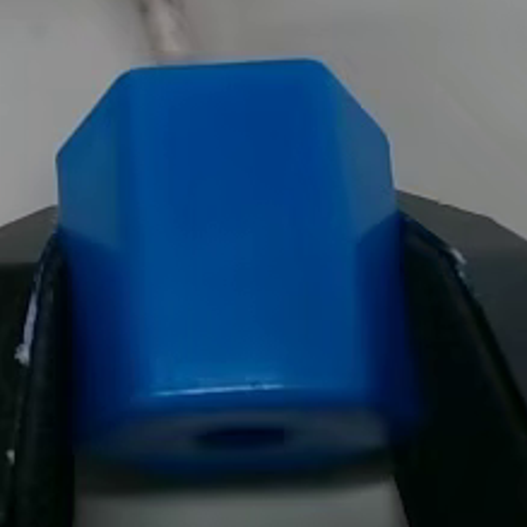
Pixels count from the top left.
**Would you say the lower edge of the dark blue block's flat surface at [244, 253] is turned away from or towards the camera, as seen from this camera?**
Towards

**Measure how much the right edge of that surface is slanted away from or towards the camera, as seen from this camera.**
5° away

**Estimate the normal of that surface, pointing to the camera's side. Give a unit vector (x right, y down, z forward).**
[0.11, -0.34, -0.93]

